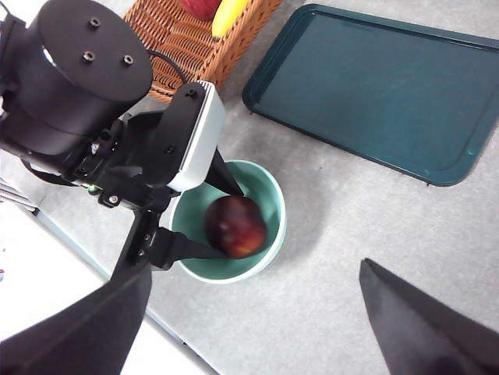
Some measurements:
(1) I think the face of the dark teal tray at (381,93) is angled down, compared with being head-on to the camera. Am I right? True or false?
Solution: false
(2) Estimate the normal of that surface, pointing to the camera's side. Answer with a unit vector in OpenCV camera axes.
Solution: (-0.37, -0.36, -0.86)
